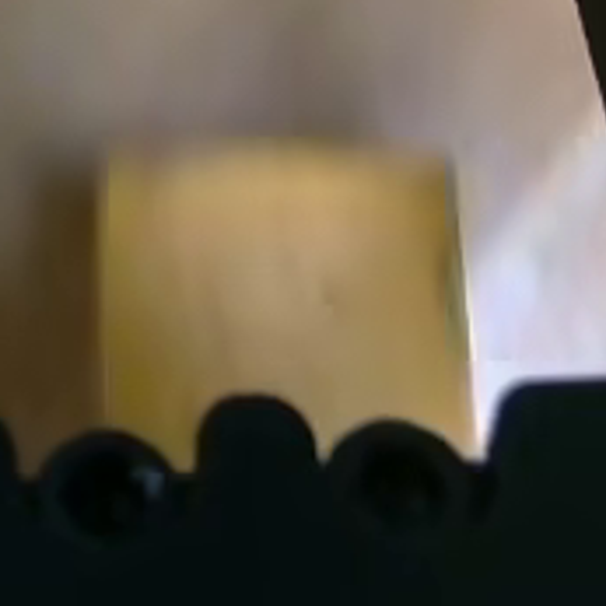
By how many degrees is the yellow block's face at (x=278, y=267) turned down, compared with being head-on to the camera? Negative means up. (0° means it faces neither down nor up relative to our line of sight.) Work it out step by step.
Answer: Normal (right, down, forward): (0.16, -0.02, -0.99)
Result: -2
